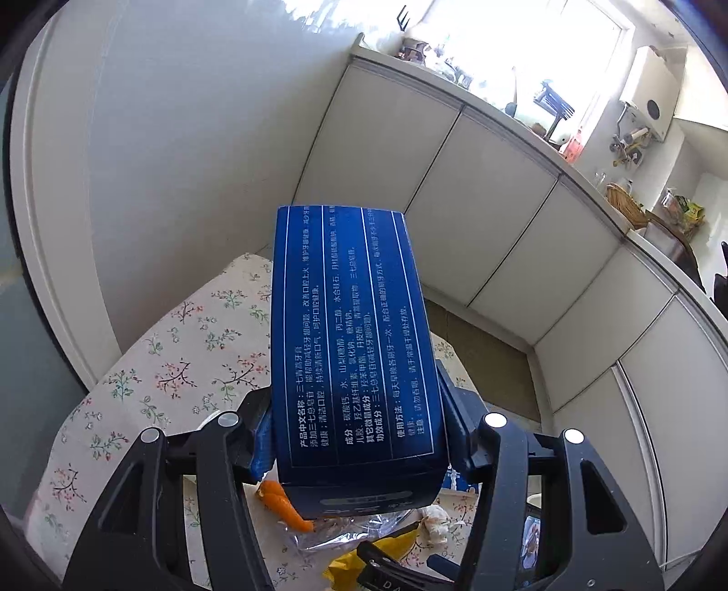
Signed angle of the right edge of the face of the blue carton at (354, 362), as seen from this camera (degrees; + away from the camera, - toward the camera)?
2
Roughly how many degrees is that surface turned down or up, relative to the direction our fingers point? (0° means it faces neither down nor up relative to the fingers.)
43° up
